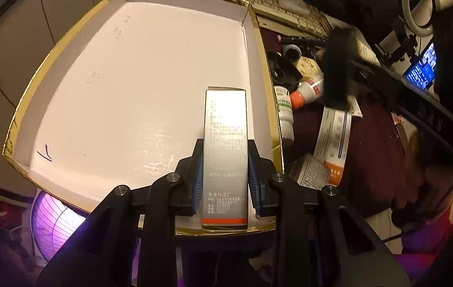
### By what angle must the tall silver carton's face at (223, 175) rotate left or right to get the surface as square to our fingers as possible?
Turn it left by 4 degrees.

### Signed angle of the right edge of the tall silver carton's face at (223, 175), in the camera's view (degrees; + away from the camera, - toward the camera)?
3

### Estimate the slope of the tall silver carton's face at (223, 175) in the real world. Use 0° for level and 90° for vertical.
16 degrees.

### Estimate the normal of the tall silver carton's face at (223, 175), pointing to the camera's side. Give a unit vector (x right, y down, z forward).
[0.07, -0.21, -0.98]

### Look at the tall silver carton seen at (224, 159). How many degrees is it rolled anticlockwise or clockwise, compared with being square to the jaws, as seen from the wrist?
0 degrees.

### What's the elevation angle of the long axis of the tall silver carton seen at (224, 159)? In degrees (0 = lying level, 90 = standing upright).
9 degrees.

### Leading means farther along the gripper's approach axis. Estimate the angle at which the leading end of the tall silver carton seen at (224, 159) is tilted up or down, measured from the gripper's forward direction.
Up by 51 degrees.

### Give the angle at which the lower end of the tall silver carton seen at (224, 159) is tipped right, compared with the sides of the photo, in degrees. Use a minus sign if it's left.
0

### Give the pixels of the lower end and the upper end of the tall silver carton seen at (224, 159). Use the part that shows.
(225, 230) and (224, 87)

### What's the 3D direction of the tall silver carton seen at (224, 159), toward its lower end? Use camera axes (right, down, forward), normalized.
[0.01, 0.98, -0.19]

